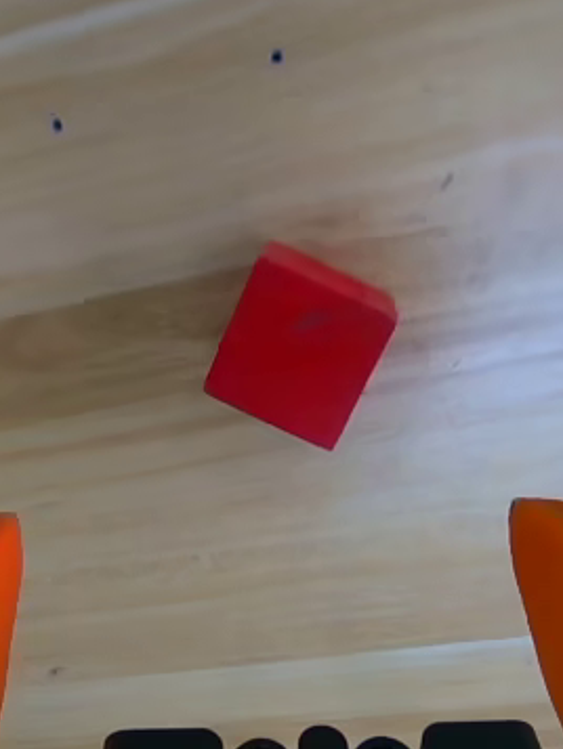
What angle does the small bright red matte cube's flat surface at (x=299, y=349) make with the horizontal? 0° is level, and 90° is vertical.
1 degree.

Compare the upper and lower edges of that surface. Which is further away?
Lower.

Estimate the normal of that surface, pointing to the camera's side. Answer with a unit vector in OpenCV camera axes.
[-0.10, 0.25, -0.96]

